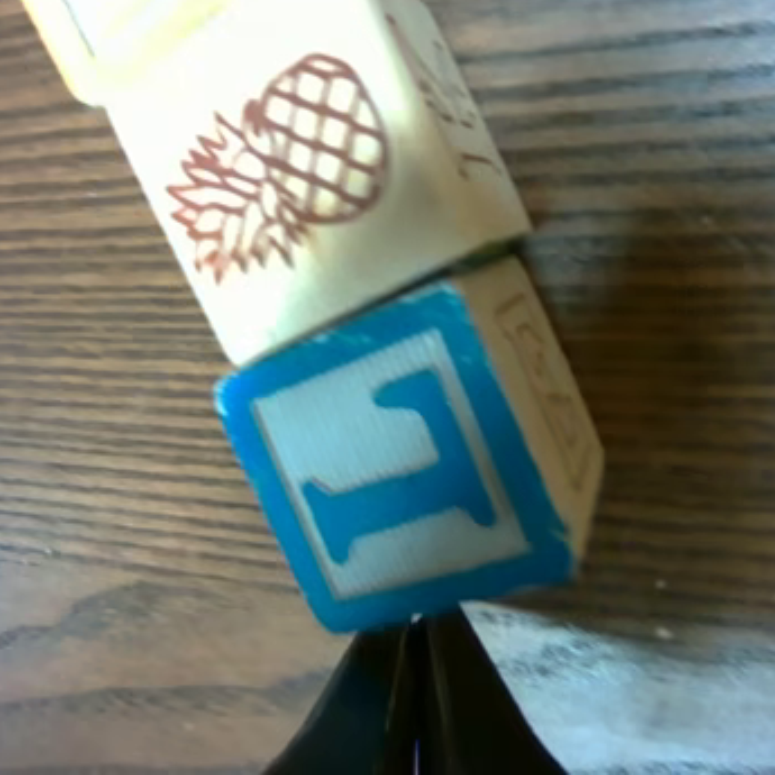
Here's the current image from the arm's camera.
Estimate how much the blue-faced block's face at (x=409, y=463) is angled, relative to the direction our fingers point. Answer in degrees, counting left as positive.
15

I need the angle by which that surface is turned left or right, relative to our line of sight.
Left by 17 degrees.

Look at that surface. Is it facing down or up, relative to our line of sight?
Down.

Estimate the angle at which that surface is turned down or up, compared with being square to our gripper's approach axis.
Up by 12 degrees.

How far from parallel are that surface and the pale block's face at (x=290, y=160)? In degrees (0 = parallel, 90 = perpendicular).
0 degrees.

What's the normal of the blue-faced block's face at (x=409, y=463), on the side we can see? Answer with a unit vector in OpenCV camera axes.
x=-0.30, y=0.23, z=-0.93

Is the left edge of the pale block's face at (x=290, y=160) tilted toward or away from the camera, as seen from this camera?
Away.

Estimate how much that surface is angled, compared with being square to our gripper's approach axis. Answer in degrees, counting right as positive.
-15

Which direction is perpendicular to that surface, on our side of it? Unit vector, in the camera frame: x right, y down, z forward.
x=-0.29, y=0.23, z=-0.93

